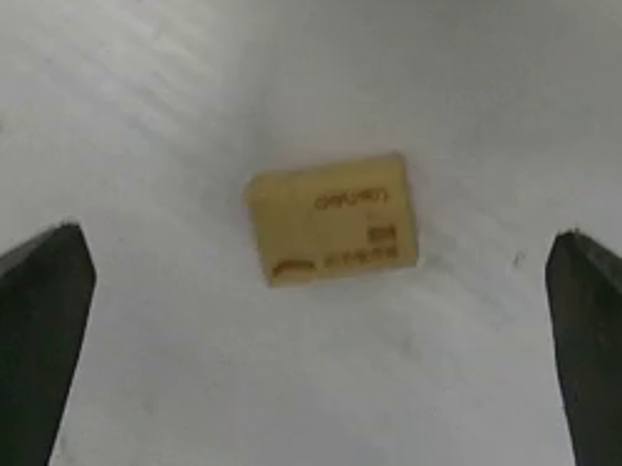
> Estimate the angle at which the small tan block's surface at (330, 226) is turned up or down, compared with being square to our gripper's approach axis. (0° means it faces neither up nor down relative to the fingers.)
up by 35°
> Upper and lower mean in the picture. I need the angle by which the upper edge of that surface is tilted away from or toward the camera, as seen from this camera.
toward the camera by 21°
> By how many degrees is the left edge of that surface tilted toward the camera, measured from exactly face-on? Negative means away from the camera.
-6
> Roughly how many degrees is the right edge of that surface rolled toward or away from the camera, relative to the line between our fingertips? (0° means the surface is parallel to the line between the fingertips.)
toward the camera by 4°
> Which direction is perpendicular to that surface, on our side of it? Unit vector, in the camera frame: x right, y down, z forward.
x=-0.12, y=0.36, z=-0.93
